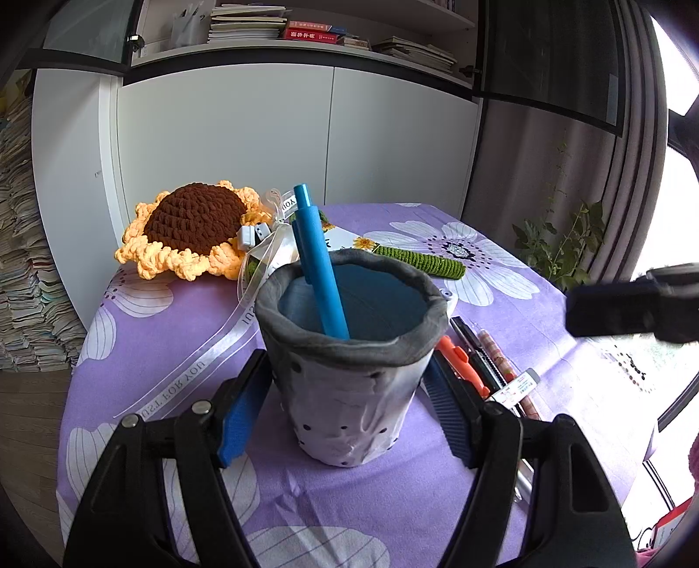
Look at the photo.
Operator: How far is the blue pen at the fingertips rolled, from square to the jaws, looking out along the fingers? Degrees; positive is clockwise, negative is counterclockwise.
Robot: -15
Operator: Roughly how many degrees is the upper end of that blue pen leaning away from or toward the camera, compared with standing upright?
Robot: 31 degrees away from the camera
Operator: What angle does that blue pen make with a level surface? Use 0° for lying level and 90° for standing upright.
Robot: 56 degrees
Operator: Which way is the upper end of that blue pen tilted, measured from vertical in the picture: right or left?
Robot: left
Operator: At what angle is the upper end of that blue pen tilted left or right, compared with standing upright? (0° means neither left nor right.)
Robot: 18 degrees left
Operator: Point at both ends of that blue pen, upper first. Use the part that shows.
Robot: <298, 185> and <338, 342>
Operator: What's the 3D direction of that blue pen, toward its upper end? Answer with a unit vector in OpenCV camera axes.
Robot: [-0.25, -0.96, -0.10]
